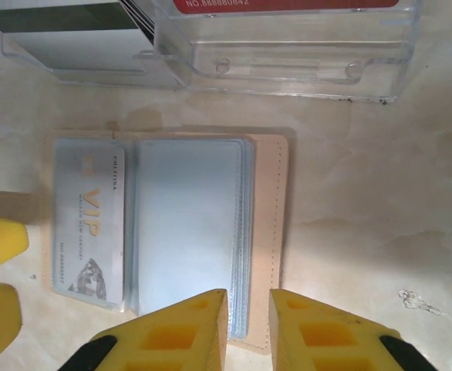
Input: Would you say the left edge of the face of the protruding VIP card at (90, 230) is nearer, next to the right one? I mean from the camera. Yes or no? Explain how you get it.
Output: Normal (right, down, forward): (-0.51, 0.02, -0.86)
Result: no
